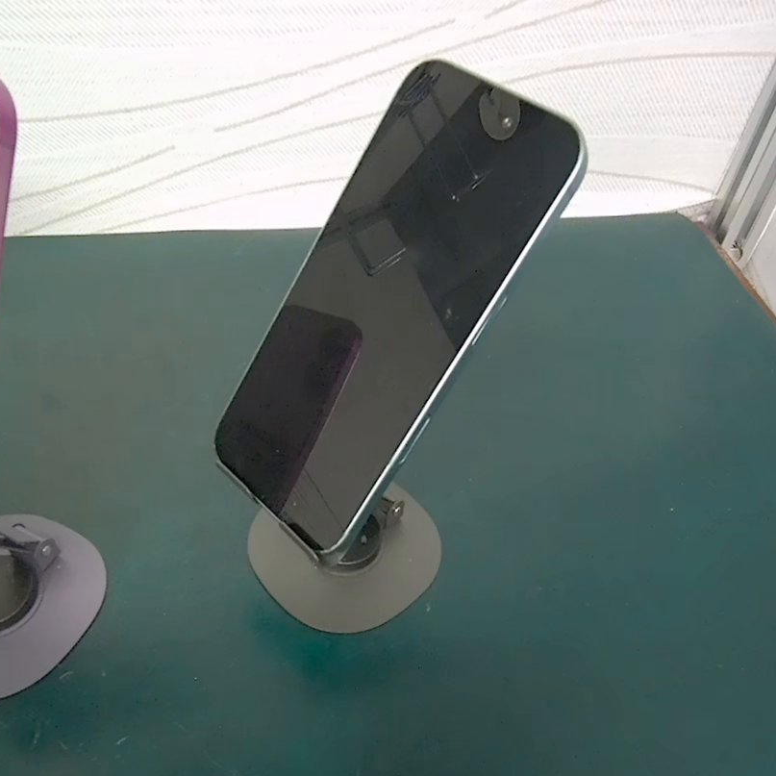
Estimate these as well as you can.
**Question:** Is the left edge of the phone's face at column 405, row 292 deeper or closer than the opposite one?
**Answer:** Deeper.

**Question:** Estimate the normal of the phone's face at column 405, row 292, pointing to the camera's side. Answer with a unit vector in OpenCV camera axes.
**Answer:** x=-0.42, y=-0.22, z=-0.88

